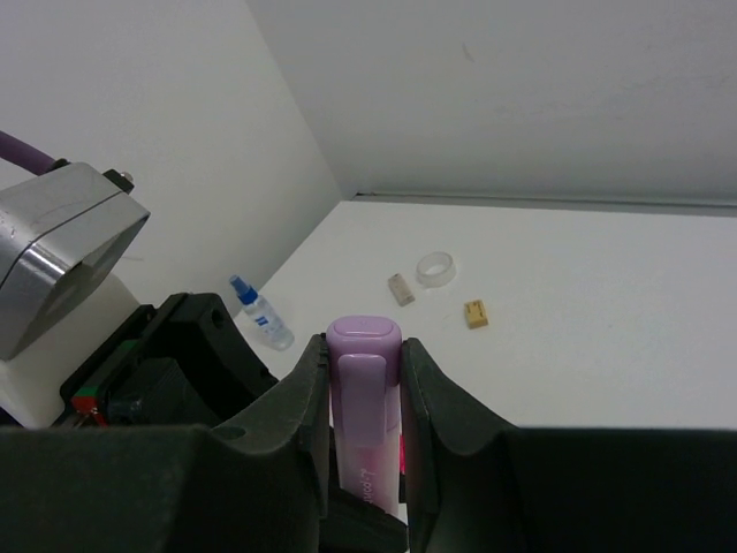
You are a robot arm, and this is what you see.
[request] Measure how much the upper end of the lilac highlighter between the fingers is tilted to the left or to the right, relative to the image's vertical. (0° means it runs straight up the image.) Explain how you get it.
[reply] Ends: upper 361,316; lower 372,517
Result: Left by 3°
